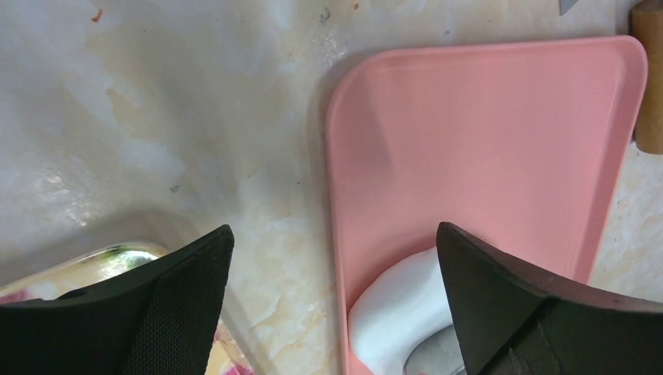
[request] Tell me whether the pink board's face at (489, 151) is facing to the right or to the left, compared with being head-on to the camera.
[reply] Right.
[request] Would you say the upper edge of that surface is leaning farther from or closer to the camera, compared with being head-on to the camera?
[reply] Closer.
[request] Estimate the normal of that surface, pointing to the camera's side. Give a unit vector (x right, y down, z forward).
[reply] [0.34, 0.34, -0.88]
